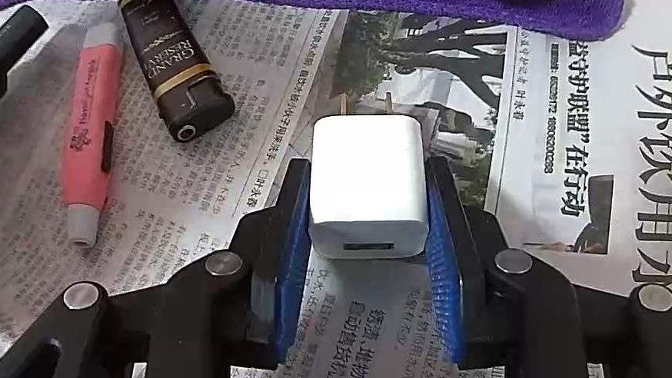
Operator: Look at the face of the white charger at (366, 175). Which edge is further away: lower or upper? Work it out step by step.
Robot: Normal (right, down, forward): [-0.15, -0.42, -0.90]
Result: Upper.
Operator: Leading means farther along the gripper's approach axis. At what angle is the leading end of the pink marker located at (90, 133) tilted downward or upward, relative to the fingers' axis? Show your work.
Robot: Ends: upper (109, 20); lower (81, 247)
Axis, lower to upper (right, down, forward): [-0.17, -0.91, 0.38]
Fingers: [0.06, -0.52, 0.85]
Result: 37 deg up.
